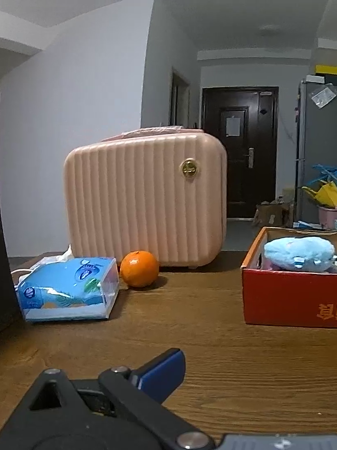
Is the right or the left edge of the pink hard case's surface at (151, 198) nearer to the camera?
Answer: right
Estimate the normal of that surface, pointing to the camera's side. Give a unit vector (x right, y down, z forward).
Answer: (-0.28, 0.20, -0.94)
